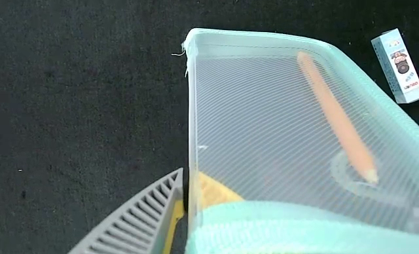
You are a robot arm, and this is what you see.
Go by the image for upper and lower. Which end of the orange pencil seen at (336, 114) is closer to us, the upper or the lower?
Lower
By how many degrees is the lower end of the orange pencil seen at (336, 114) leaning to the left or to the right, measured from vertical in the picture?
Right by 31°
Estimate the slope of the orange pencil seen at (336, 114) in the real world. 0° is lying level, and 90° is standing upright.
41°
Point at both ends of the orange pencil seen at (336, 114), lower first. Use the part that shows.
(376, 182) and (299, 52)
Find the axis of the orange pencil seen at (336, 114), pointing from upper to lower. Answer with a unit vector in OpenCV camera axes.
x=0.16, y=0.76, z=-0.63
